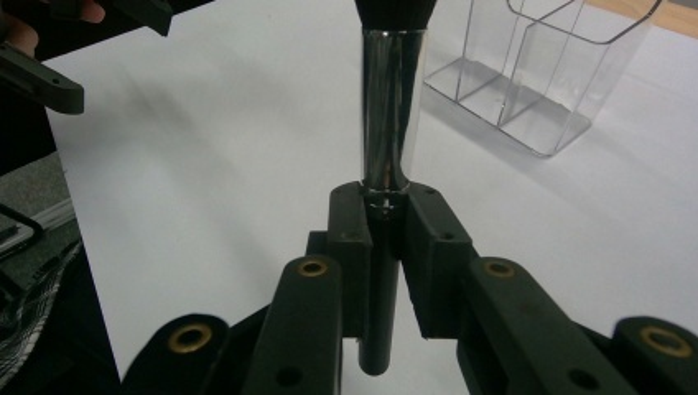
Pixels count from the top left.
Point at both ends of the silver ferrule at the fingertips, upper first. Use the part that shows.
[397, 29] and [385, 210]
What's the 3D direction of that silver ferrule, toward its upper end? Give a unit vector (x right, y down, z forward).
(0.00, -0.83, -0.55)
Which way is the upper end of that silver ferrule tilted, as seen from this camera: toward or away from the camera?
Toward.
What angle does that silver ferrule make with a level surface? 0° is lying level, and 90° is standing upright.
70°.
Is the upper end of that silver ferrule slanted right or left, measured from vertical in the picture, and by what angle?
Right by 4°.
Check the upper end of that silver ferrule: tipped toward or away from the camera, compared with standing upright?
Away.
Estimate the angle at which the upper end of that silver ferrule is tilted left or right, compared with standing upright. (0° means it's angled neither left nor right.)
Right by 4°.
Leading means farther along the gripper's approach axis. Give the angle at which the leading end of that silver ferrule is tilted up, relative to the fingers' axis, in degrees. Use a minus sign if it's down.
-74
